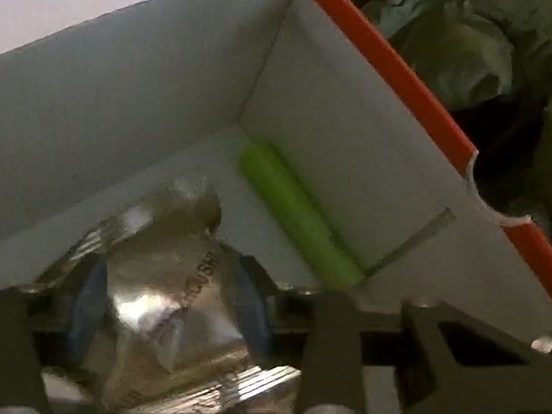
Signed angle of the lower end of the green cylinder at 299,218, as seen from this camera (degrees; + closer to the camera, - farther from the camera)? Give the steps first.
Ends: lower 349,292; upper 248,144
Axis, upper to lower (right, down, forward): [0.56, 0.81, -0.16]
Result: 7
